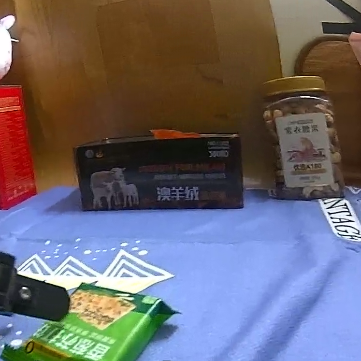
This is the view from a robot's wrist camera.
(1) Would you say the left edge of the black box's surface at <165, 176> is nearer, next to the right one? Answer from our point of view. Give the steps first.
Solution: Normal (right, down, forward): [-0.14, 0.18, -0.97]
Result: No.
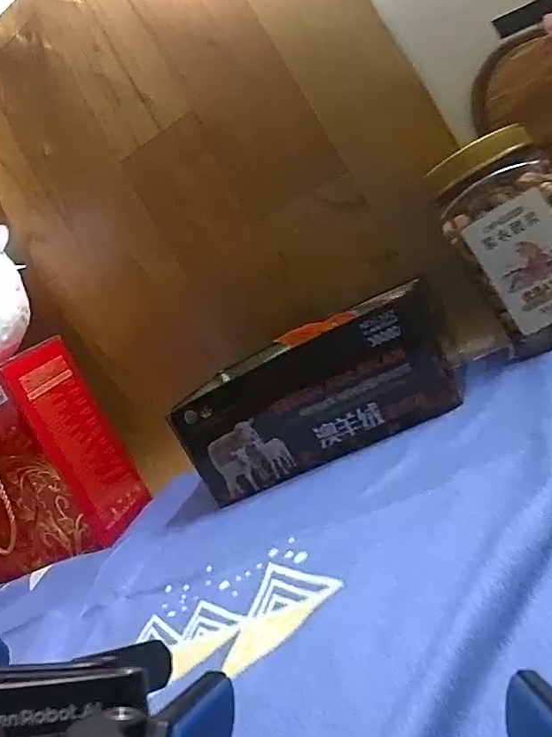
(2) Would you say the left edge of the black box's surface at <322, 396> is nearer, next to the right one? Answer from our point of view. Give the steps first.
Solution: Normal (right, down, forward): [-0.28, 0.25, -0.93]
Result: No.
